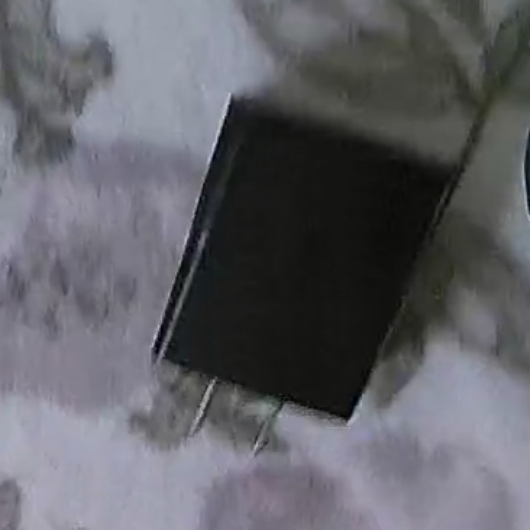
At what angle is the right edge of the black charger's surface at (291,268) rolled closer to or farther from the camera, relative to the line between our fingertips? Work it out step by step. Normal (right, down, forward): (-0.03, 0.24, -0.97)
Line between the fingertips: (1.00, 0.00, 0.03)
Result: closer by 3 deg
